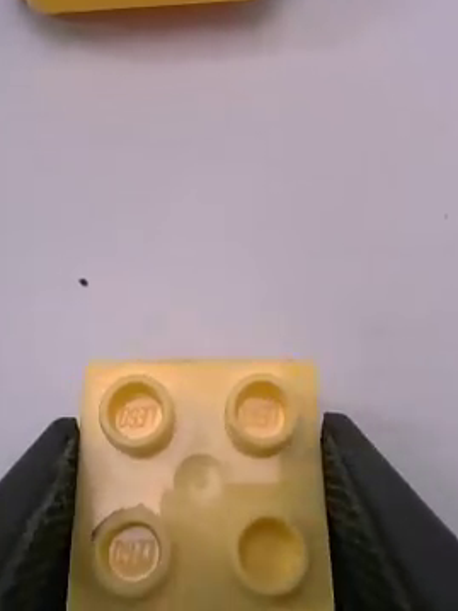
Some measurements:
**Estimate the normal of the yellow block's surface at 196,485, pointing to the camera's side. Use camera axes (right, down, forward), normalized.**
(0.04, -0.41, -0.91)

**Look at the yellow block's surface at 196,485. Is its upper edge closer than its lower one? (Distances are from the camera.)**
Nope.

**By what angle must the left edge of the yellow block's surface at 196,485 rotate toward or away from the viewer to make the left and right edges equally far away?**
0°.

